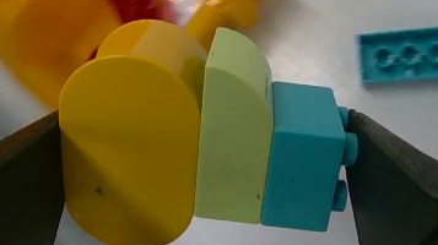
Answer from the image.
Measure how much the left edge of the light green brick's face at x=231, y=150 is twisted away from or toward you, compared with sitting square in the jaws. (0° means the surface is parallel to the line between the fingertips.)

0 degrees.

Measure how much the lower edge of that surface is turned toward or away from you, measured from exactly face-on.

Away from me by 29 degrees.

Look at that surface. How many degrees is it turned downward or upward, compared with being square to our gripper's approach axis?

Upward by 32 degrees.

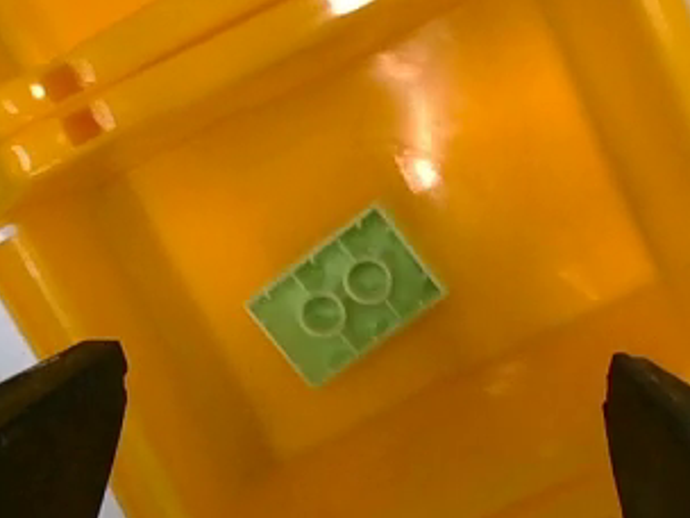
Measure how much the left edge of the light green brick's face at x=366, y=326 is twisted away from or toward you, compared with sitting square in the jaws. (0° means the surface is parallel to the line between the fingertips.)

Toward me by 2 degrees.

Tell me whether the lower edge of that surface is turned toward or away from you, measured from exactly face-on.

Away from me.

